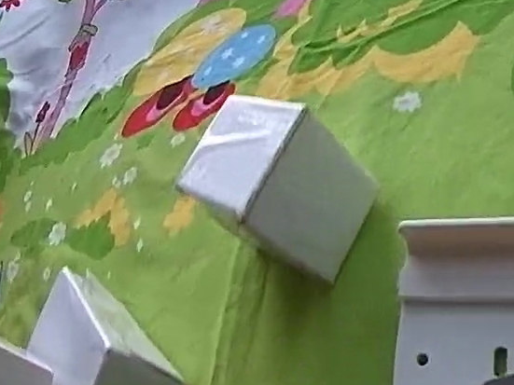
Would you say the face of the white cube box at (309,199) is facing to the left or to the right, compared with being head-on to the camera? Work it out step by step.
Normal (right, down, forward): (0.50, 0.20, -0.84)
Result: to the right

